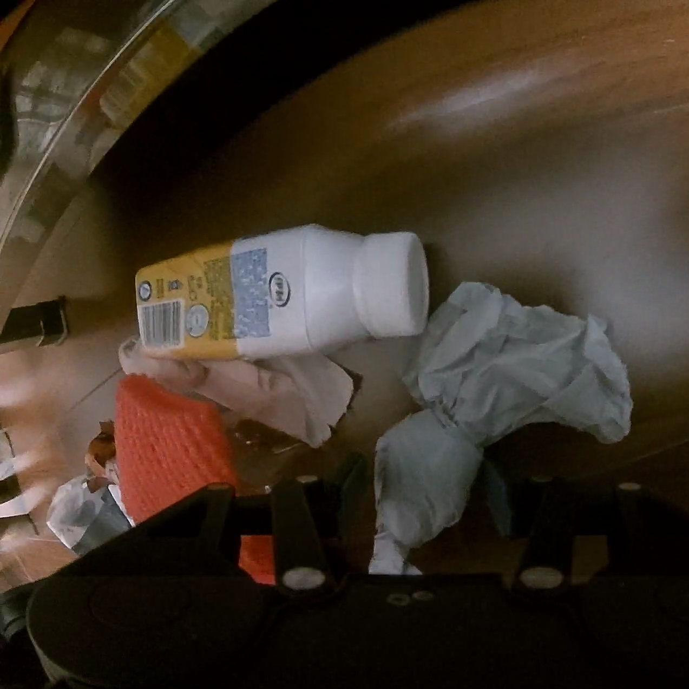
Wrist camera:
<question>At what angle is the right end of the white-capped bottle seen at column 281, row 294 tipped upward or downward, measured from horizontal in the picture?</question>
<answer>up by 8°</answer>
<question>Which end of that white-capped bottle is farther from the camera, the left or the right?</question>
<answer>left</answer>
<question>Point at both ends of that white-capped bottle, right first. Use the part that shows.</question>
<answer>column 428, row 279 and column 137, row 318</answer>
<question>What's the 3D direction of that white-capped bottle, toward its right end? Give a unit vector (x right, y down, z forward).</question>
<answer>x=0.92, y=-0.05, z=-0.38</answer>
